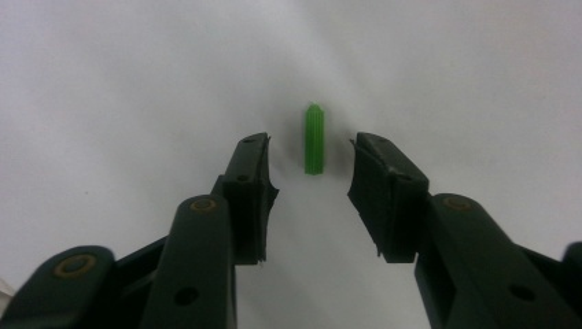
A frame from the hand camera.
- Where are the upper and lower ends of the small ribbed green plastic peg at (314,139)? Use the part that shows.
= (314,103) and (313,174)
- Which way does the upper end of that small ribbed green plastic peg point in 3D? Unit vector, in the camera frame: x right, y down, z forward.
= x=-0.01, y=-0.97, z=-0.25
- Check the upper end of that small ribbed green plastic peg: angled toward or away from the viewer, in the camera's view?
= Toward
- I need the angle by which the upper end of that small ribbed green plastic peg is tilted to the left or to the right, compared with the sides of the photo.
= Right by 1°
